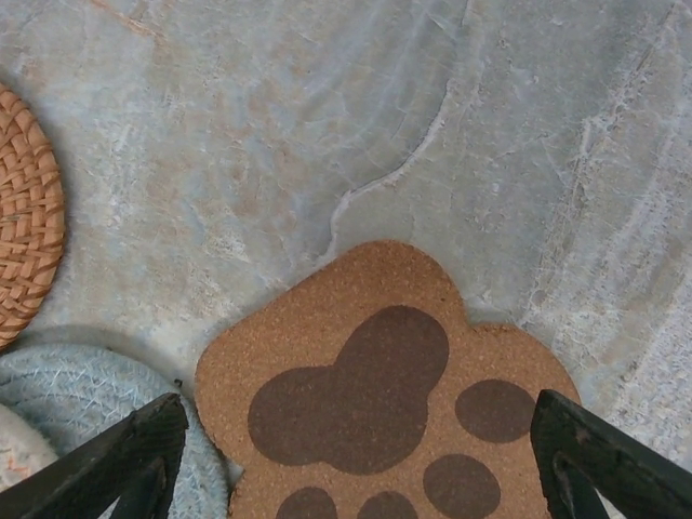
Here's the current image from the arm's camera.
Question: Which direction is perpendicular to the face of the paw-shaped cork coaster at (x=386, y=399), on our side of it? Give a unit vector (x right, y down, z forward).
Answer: (-0.05, 0.02, -1.00)

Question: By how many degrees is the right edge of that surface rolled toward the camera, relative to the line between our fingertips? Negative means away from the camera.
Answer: 1

